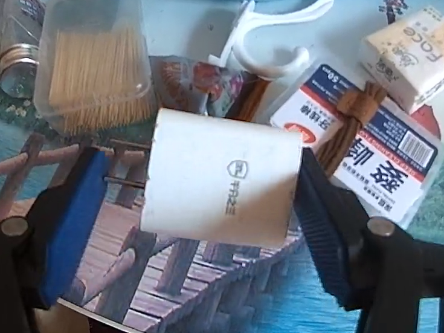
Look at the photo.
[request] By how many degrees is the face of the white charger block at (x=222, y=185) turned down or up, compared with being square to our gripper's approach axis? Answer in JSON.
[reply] {"direction": "up", "degrees": 24}
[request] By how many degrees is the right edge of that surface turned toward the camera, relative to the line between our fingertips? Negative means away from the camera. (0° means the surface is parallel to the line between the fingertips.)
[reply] 2
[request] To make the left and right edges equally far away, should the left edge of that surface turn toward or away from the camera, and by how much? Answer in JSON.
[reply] {"turn": "away", "degrees": 2}
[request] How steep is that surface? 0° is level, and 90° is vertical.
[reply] 33 degrees
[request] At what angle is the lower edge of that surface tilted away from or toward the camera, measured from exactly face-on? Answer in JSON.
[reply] {"direction": "away", "degrees": 11}
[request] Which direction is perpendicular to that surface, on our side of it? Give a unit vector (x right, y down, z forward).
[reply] [0.04, 0.13, -0.99]
